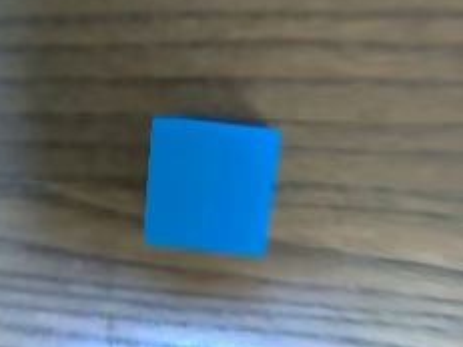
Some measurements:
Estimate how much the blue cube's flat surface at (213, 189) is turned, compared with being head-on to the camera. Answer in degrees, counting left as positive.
1
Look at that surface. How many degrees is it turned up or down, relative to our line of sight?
3 deg down
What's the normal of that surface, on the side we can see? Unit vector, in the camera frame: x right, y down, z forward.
[0.00, 0.03, -1.00]
